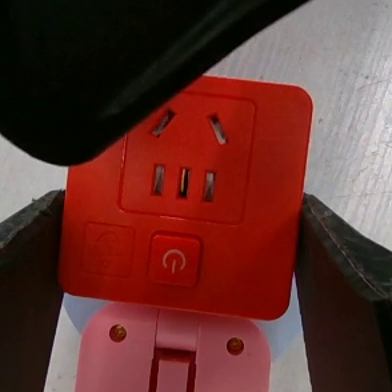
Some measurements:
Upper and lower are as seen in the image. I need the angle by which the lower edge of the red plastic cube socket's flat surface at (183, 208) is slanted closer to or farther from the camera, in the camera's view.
farther by 5°
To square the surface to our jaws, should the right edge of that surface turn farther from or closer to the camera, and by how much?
turn it farther from the camera by 1°
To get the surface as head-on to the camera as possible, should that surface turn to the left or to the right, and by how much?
turn it right by 4°
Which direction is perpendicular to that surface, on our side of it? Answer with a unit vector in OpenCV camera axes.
x=-0.04, y=0.06, z=-1.00
